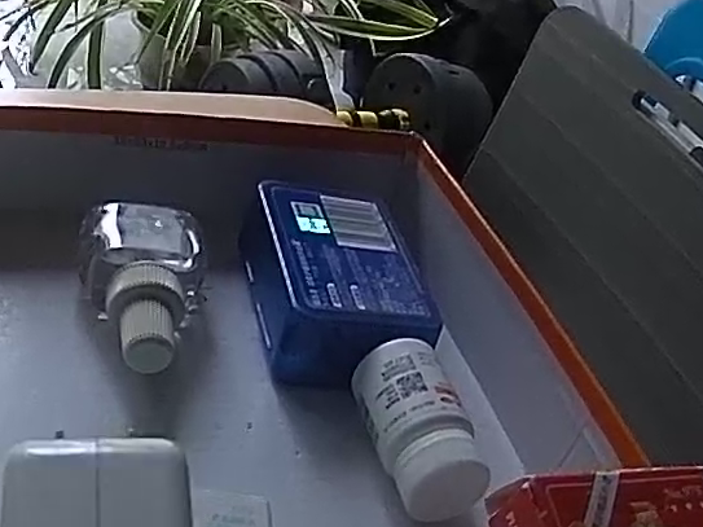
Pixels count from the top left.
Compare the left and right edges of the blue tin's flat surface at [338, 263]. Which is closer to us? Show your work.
Normal (right, down, forward): [0.26, -0.79, -0.55]
Result: Left

